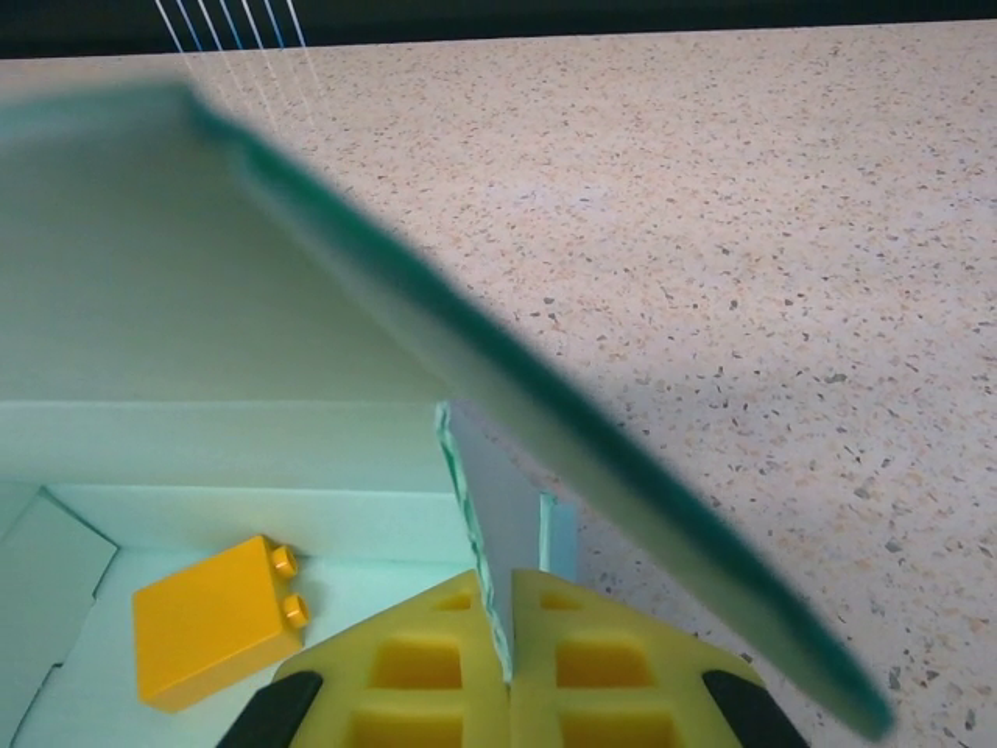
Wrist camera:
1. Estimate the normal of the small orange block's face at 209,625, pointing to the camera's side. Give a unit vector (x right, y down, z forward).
[-0.06, -0.57, -0.82]
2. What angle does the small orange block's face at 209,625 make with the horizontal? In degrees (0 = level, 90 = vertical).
6 deg
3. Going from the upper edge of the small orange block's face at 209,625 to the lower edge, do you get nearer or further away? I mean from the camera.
nearer
